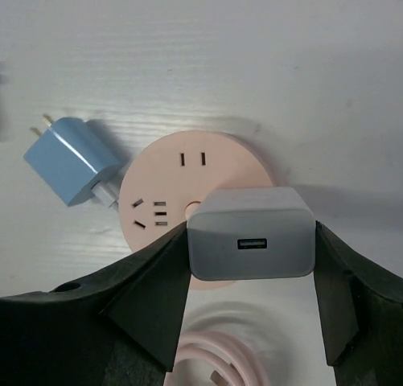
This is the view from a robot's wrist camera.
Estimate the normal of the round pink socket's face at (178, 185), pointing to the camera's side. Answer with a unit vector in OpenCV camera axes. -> (-0.29, 0.15, -0.95)
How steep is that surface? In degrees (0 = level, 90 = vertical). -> 2 degrees.
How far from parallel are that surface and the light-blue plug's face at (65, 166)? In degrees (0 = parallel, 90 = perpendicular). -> 2 degrees.
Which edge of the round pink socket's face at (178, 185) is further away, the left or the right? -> Left.
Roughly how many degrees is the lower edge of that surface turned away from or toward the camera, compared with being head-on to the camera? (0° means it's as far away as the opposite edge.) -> Away by 8 degrees.
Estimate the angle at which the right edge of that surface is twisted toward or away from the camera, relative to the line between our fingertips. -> Toward by 5 degrees.
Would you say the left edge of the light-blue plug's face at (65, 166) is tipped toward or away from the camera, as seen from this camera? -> Away.
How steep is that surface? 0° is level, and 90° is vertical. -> 3 degrees.
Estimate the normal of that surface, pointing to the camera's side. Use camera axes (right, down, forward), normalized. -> (-0.31, 0.16, -0.94)
